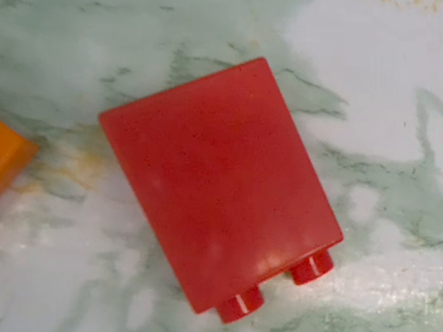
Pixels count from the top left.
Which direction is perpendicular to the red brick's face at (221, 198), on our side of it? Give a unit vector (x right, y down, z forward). (0.03, -0.09, -1.00)
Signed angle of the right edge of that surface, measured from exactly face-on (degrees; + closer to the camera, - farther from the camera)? -2
